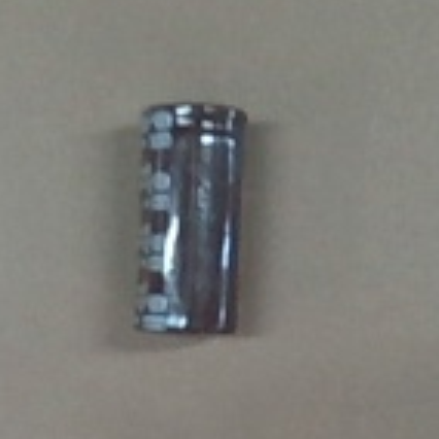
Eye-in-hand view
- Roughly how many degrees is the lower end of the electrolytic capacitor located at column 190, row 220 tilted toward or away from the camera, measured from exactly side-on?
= 4 deg toward the camera.
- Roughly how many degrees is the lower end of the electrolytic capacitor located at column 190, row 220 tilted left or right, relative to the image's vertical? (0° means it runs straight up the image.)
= 0 deg.
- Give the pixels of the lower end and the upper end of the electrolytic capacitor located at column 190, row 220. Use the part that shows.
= column 189, row 333 and column 191, row 103
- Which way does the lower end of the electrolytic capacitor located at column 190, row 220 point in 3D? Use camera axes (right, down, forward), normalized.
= (0.00, 1.00, -0.07)
